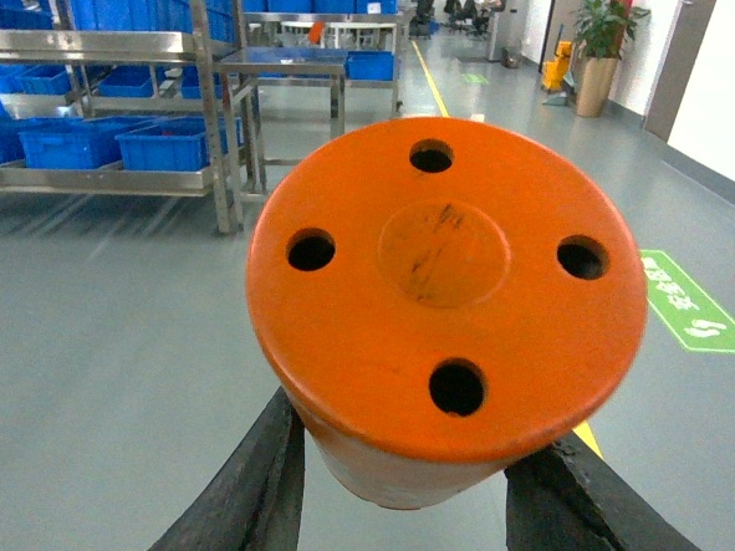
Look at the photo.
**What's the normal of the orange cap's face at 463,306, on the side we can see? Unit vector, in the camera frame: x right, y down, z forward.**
(0.01, -0.04, -1.00)

